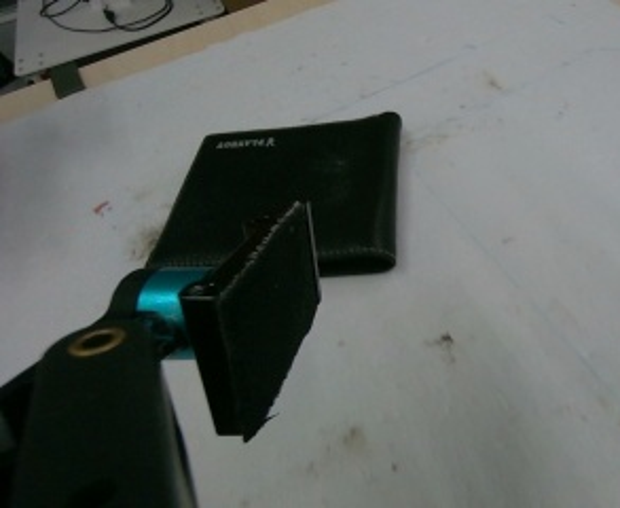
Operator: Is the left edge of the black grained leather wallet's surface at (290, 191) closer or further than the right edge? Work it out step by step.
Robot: Normal (right, down, forward): x=-0.32, y=-0.59, z=-0.74
Result: further
